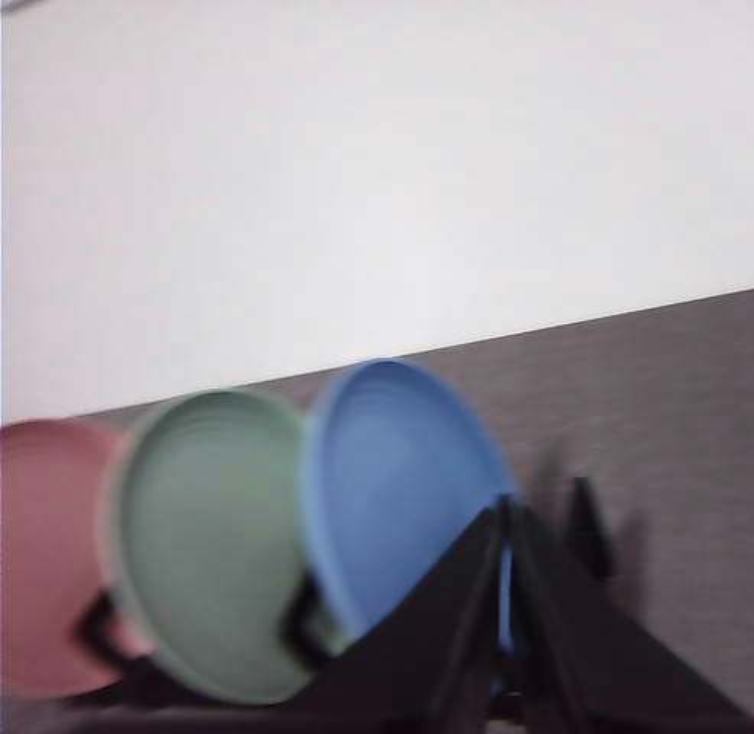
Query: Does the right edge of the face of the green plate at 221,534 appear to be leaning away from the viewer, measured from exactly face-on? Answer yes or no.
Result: yes
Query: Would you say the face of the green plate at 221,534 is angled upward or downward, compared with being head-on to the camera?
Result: up
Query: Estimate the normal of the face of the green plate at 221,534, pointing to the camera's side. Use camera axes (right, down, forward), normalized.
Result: x=0.74, y=-0.35, z=-0.58
